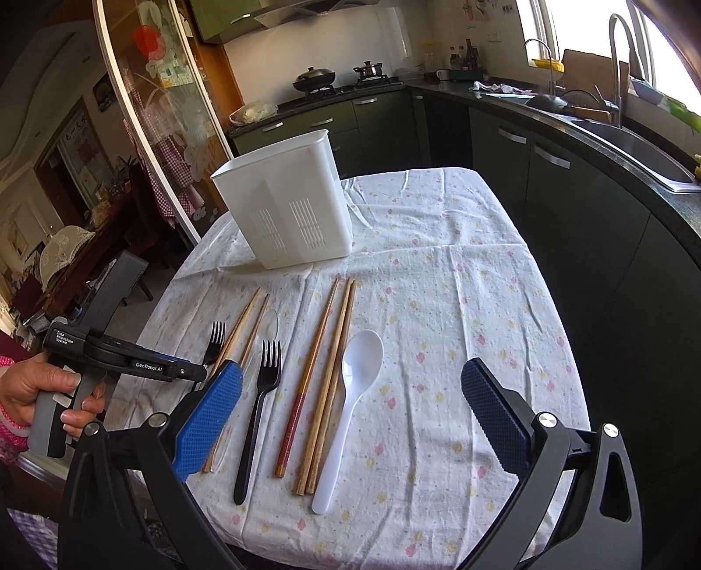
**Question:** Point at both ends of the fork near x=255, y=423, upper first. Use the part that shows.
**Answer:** x=277, y=340 and x=237, y=504

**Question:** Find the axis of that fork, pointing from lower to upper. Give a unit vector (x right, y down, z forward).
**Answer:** (0.11, -0.73, 0.68)

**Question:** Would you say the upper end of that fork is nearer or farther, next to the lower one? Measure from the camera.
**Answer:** farther

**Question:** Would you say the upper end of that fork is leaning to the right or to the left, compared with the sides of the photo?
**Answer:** right

